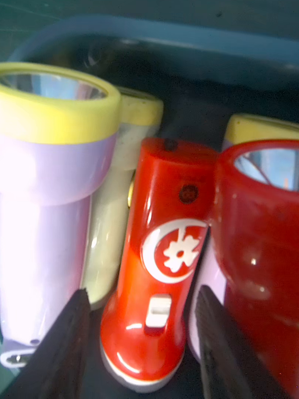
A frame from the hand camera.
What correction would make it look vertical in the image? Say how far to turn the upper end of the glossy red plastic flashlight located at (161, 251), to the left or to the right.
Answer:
Turn it 12 degrees to the left
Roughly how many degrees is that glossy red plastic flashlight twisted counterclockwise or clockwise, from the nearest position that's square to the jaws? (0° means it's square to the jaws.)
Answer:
10 degrees clockwise
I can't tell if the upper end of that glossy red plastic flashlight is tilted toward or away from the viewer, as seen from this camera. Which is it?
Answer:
Toward the viewer
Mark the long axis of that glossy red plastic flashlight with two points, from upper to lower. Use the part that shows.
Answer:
(185, 141) and (131, 389)
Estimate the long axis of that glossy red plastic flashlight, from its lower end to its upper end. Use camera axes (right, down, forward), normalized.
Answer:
(0.19, -0.91, -0.37)
